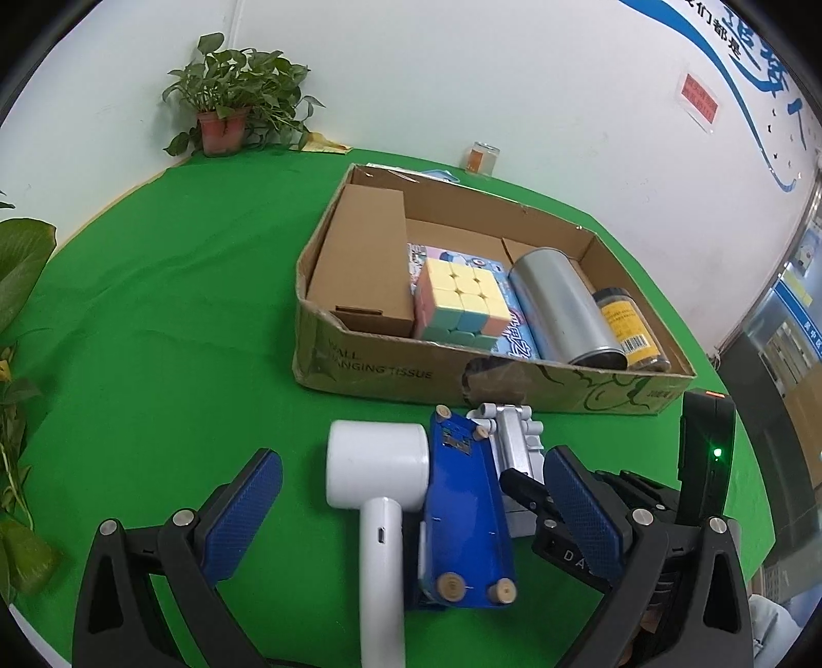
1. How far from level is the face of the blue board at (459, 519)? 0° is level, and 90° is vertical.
22°
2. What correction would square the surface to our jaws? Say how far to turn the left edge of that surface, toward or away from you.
turn it away from me by 31°
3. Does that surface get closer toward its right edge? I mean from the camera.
no
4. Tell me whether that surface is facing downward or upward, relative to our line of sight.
upward
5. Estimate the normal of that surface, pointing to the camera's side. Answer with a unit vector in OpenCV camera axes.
(0.52, -0.73, -0.45)
